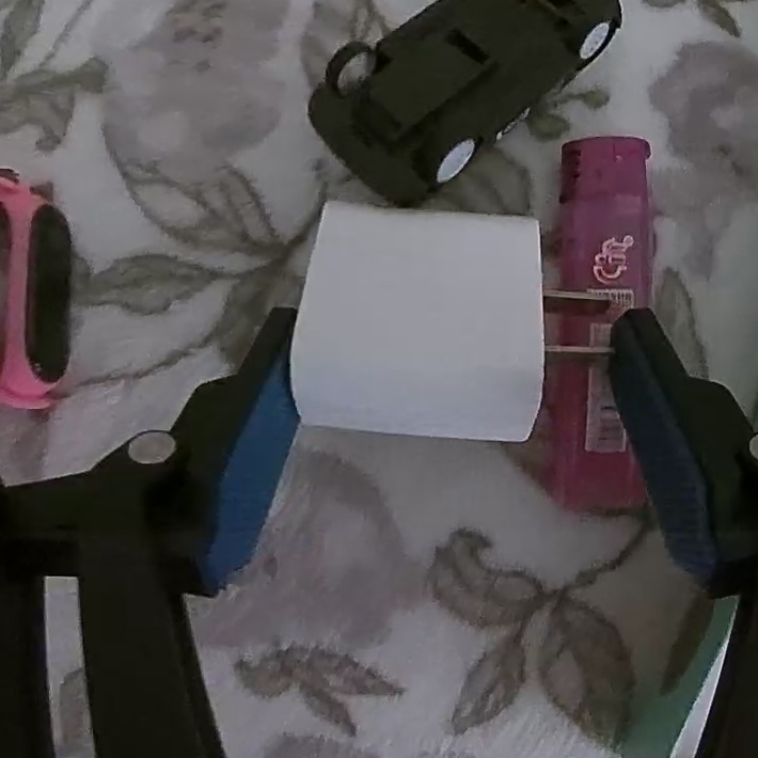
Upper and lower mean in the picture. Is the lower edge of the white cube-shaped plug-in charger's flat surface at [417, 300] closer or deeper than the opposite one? closer
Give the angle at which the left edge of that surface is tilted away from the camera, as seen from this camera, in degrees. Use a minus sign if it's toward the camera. 2
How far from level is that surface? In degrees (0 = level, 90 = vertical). 18 degrees
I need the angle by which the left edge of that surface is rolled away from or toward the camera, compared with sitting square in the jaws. 0 degrees
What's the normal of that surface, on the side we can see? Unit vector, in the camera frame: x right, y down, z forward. [-0.09, -0.32, -0.94]
